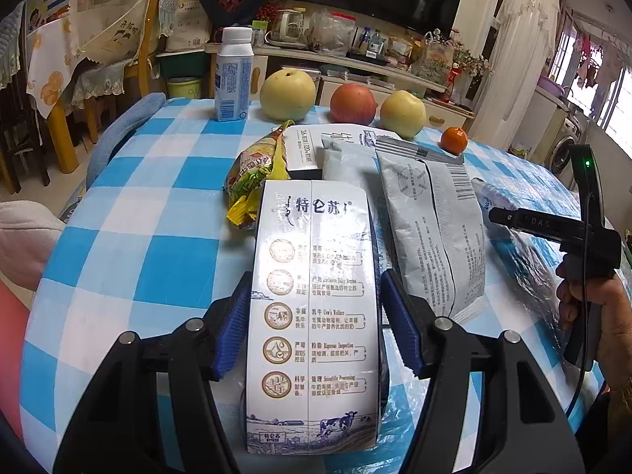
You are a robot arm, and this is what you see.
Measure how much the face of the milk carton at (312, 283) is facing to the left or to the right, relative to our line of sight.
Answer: to the left by 2 degrees
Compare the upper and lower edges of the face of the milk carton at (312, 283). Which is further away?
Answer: the upper edge
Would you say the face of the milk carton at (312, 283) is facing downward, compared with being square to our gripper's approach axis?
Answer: no
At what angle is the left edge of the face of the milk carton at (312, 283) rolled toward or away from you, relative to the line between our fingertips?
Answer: away from me by 1 degree
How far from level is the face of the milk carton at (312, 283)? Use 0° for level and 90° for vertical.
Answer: 20 degrees
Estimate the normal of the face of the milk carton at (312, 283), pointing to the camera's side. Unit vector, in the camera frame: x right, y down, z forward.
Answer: x=-0.01, y=-0.42, z=-0.91
